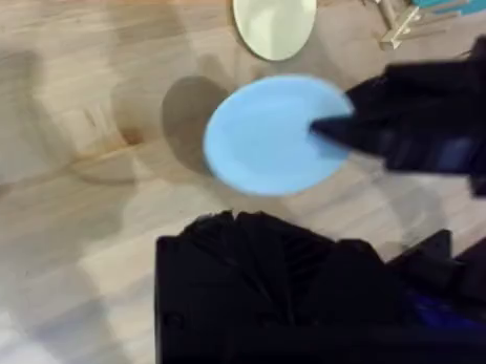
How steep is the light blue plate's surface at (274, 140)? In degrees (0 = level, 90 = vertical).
44 degrees
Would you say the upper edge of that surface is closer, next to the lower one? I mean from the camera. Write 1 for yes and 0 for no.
1
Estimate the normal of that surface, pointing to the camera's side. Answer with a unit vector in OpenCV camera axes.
(0.04, 0.62, -0.78)
